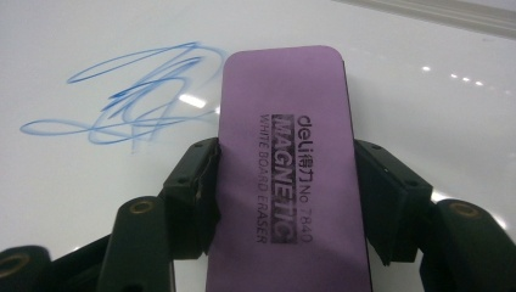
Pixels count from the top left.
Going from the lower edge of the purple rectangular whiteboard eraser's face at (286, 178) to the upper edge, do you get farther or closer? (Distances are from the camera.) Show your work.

Normal (right, down, forward): (-0.11, -0.30, -0.95)
Result: Farther.

